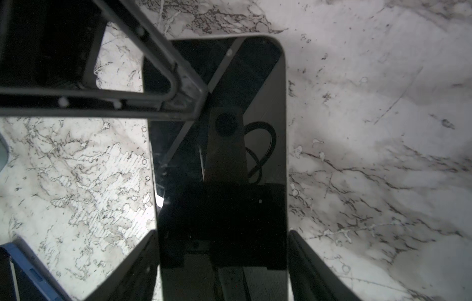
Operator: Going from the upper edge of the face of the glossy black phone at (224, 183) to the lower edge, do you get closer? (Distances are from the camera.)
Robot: no
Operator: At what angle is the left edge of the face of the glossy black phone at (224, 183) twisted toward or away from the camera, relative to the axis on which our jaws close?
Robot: 4 deg away from the camera
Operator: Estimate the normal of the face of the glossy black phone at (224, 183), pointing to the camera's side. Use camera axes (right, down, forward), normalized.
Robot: x=0.01, y=0.12, z=-0.99
